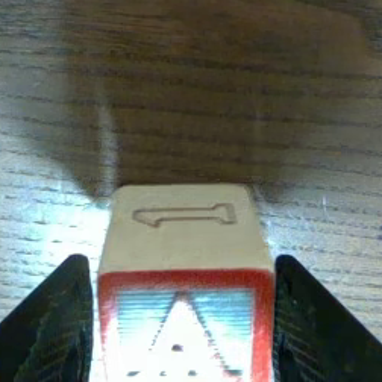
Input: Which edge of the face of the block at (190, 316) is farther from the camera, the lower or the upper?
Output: The lower edge
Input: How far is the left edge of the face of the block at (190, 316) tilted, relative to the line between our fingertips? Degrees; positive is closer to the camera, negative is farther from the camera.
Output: 0
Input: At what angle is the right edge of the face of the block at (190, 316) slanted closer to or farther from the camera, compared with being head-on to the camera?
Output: Farther from the camera by 2°
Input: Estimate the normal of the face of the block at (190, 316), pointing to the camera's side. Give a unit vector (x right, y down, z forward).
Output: [0.03, 0.40, -0.92]
